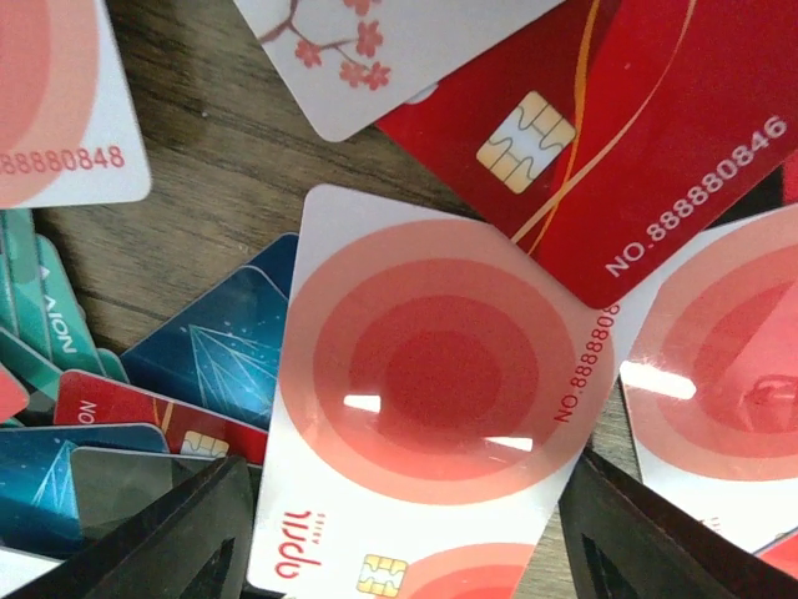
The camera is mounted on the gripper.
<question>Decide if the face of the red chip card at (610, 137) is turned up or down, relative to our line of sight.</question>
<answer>down</answer>
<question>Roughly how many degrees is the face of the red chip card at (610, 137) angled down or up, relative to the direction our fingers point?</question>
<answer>down by 2 degrees</answer>
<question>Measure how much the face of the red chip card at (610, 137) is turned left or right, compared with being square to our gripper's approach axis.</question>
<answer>left by 5 degrees</answer>
